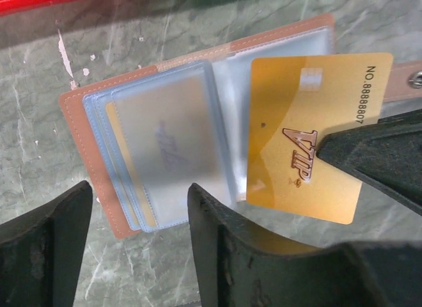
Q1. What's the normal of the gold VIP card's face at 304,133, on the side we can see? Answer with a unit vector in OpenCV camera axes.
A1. (-0.33, 0.37, -0.87)

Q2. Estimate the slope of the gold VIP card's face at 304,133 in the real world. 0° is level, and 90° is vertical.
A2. 37°

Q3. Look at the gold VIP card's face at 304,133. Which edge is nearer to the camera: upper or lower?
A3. Upper

